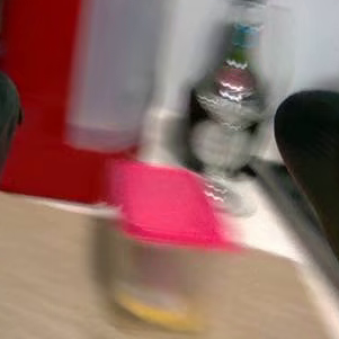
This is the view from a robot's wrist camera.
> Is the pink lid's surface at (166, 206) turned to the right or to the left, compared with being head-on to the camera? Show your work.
Normal (right, down, forward): [0.18, -0.90, -0.40]
Result: right
